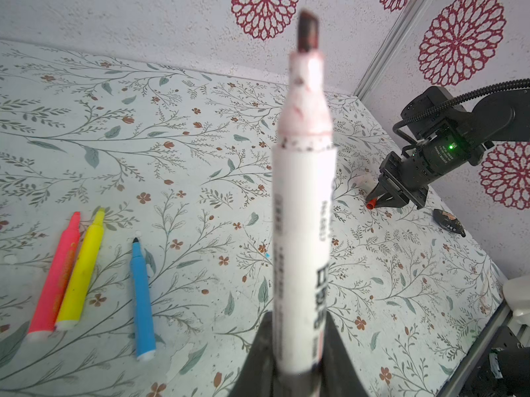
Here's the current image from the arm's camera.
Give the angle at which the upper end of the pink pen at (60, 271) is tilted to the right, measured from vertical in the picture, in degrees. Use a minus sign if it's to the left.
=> 17
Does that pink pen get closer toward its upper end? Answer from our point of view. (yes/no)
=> No
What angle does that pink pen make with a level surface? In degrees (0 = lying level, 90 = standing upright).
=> 1 degree
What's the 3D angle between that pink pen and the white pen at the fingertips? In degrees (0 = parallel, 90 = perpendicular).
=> 50 degrees
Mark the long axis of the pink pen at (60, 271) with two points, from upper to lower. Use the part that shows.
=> (78, 212) and (38, 340)
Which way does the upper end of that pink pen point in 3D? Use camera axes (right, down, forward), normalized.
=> (-0.17, -0.80, 0.57)
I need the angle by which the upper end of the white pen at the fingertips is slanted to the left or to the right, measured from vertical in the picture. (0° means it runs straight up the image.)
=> Right by 2 degrees
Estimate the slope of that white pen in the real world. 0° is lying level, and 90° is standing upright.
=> 49 degrees
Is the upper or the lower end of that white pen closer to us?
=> Upper
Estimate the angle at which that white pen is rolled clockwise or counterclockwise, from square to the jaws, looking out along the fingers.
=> CW by 2 degrees
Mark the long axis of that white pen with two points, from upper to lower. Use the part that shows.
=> (307, 11) and (296, 375)
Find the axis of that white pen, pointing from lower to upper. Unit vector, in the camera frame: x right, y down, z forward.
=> (-0.01, -0.97, -0.24)
